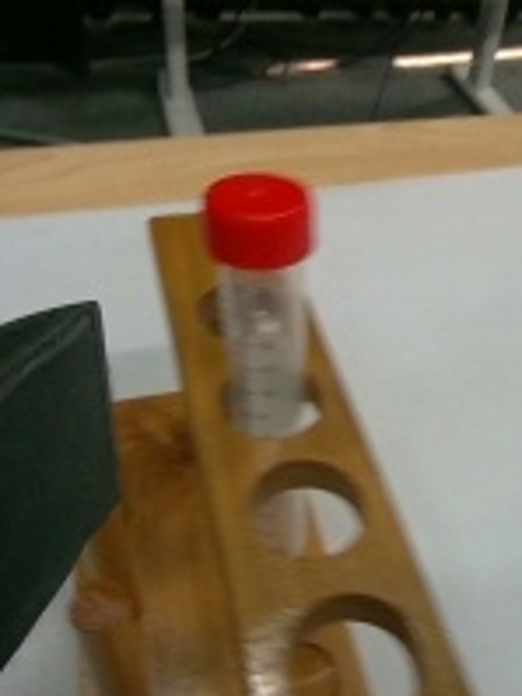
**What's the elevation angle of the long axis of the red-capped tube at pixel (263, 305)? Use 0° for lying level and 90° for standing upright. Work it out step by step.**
Ends: upper (257, 173); lower (269, 436)
Axis, lower to upper (right, down, forward): x=-0.04, y=-0.75, z=-0.66
Up: x=0.01, y=-0.72, z=-0.69
Result: 86°

